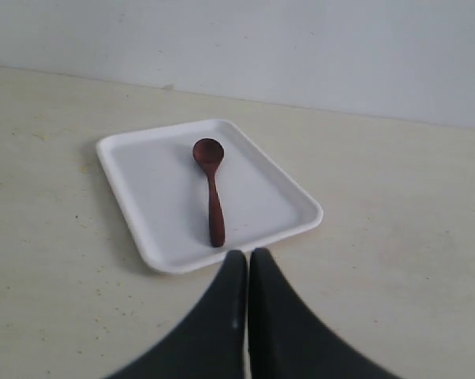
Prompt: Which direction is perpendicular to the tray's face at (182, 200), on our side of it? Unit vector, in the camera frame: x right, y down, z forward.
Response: (0.08, -0.80, -0.59)

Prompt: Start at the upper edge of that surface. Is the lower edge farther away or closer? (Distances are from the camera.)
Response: closer

